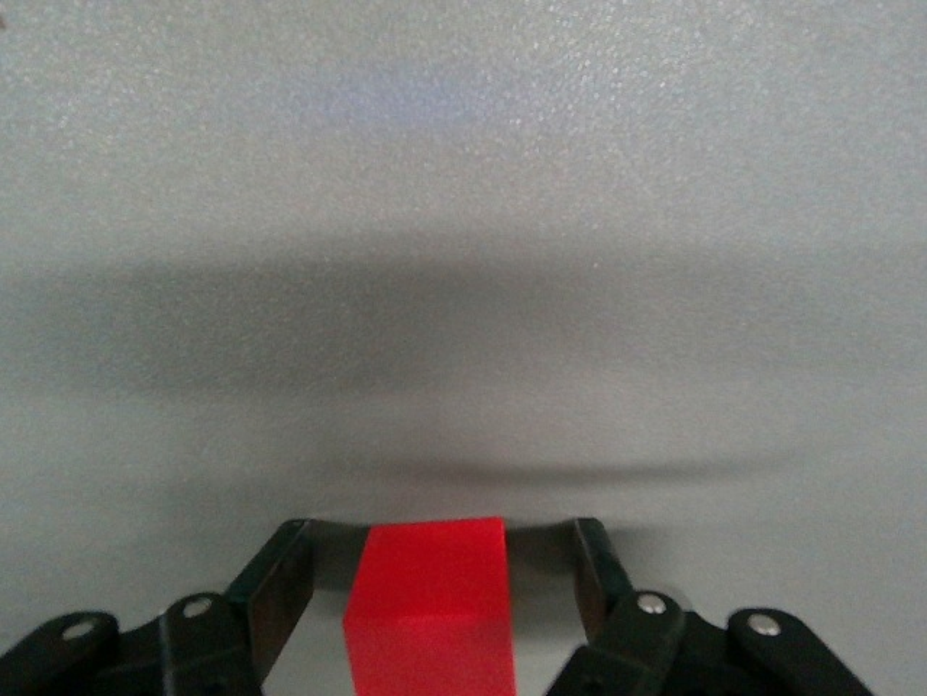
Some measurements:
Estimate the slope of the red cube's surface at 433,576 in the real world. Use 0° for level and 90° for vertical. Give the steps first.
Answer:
Normal (right, down, forward): (-0.08, -0.93, -0.35)
Up: (0.00, 0.25, -0.97)
Result: 84 degrees
